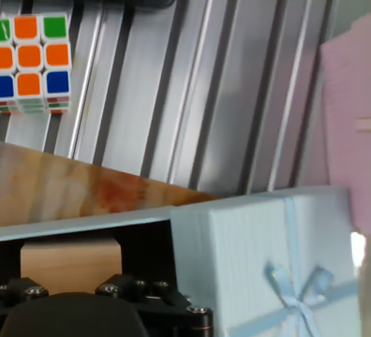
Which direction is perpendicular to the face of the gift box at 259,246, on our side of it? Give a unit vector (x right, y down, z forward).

[0.69, -0.05, -0.72]

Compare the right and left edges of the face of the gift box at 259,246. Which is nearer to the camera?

Left.

